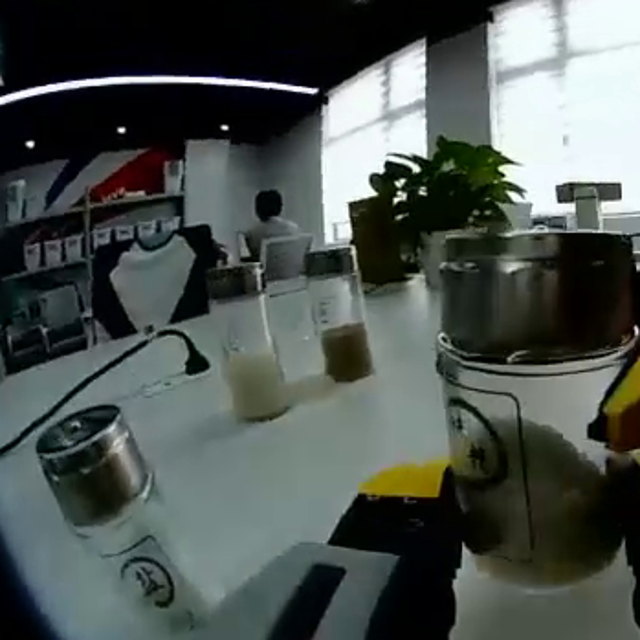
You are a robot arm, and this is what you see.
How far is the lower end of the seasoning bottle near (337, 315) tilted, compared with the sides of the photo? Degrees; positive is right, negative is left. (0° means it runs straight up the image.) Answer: 13
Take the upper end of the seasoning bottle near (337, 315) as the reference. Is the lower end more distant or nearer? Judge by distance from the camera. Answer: more distant
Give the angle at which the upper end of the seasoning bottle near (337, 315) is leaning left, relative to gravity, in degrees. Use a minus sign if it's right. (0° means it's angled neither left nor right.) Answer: 3
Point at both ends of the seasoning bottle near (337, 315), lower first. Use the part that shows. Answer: (354, 380) and (325, 248)
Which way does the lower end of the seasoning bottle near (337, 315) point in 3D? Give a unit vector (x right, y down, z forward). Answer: (0.23, 0.96, 0.17)
